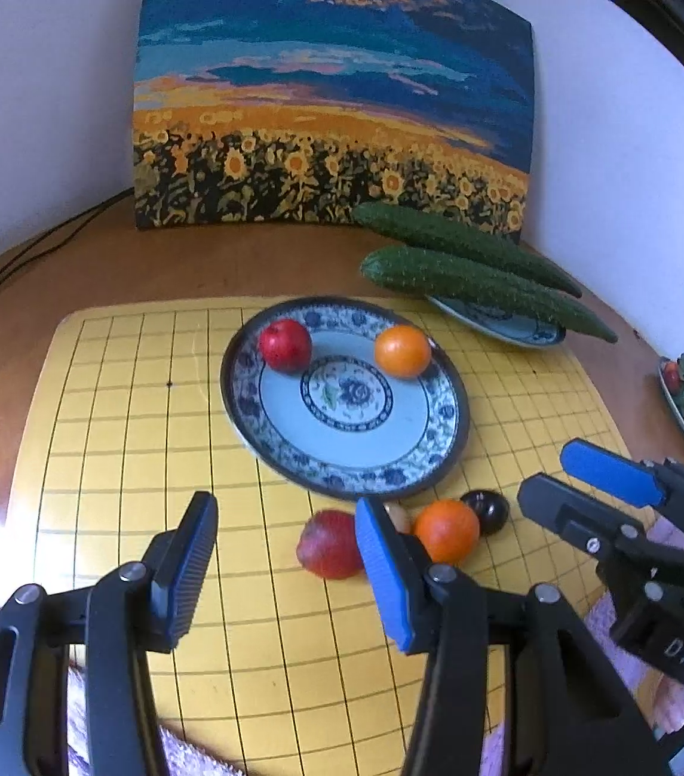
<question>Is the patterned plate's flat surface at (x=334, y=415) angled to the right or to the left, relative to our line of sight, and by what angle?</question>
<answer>16 degrees right</answer>
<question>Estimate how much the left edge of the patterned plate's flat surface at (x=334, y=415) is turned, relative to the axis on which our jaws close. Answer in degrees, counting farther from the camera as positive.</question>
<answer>-6</answer>
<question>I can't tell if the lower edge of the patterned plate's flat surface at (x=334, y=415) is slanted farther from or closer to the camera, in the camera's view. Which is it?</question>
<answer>closer</answer>
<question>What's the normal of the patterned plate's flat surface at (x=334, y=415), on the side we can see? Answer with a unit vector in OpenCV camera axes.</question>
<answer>[0.23, -0.63, -0.74]</answer>
